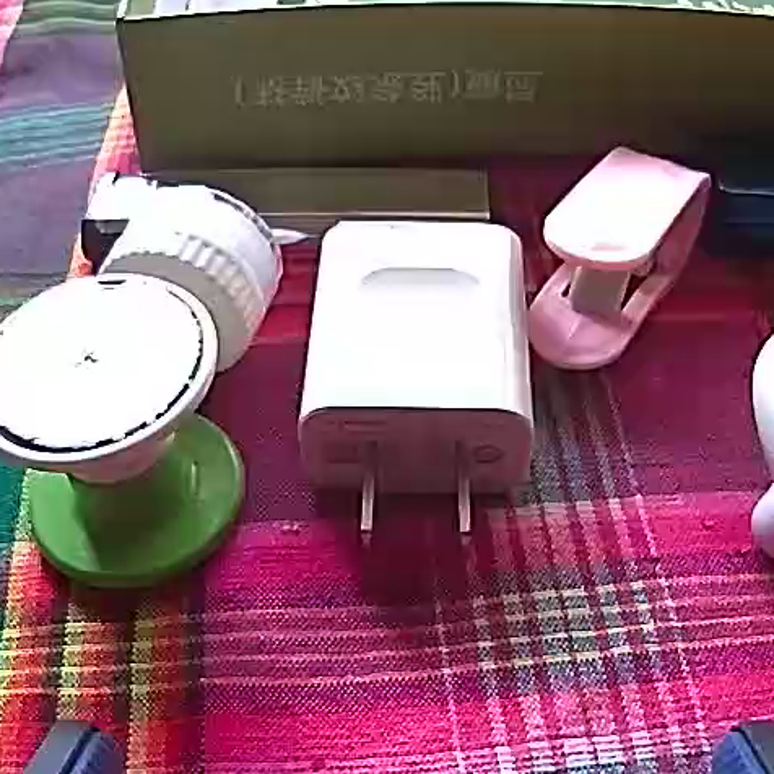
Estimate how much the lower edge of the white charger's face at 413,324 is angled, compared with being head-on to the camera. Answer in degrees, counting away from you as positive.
-43
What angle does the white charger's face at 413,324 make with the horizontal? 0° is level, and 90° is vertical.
4 deg.
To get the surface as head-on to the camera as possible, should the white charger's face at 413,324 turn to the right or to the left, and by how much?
Turn it 2 deg right.
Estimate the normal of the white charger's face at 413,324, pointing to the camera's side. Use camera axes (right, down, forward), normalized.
x=-0.04, y=-0.64, z=-0.77
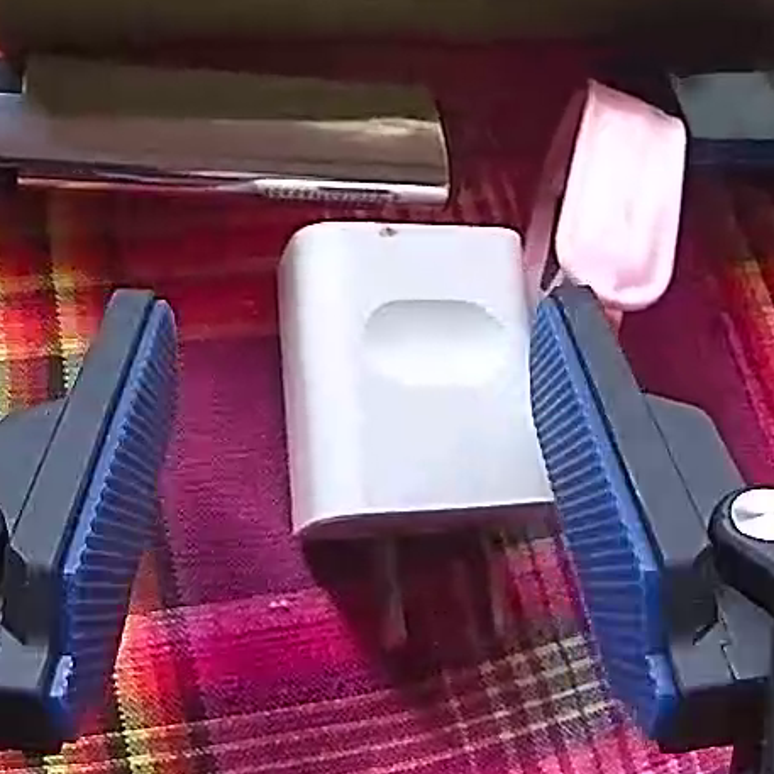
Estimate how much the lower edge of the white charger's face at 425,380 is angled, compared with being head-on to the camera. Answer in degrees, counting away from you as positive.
-18
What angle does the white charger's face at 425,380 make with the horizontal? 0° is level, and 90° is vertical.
4 deg.
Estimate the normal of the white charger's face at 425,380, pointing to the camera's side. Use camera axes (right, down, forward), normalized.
x=0.27, y=-0.28, z=-0.92
